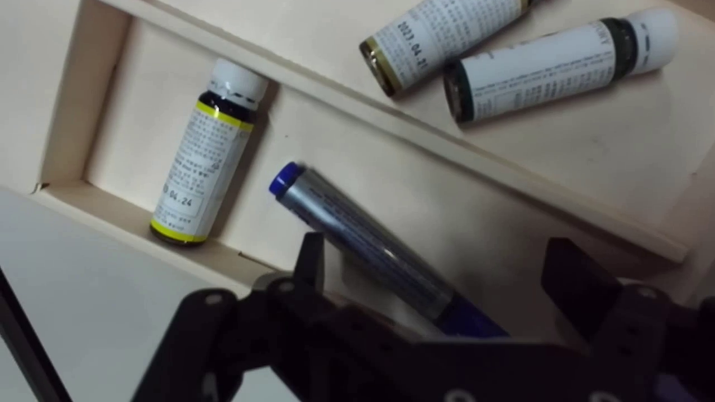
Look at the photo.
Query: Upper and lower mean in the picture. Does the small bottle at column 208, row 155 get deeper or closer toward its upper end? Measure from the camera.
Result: closer
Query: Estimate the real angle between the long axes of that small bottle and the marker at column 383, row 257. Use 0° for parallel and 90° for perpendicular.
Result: 75 degrees
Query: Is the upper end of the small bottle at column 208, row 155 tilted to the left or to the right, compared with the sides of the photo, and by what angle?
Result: 22 degrees right
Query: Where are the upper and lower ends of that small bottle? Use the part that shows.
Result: column 243, row 67 and column 172, row 243
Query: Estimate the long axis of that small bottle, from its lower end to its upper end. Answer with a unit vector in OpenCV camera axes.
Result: x=0.42, y=-0.90, z=-0.14
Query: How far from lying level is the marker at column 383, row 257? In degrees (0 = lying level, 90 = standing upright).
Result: 1 degree
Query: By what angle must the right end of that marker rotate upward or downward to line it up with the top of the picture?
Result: turn it 39 degrees up
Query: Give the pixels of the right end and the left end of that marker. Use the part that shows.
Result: column 497, row 350 and column 279, row 172
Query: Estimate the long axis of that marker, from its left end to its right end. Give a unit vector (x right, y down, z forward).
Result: x=0.77, y=0.64, z=0.03
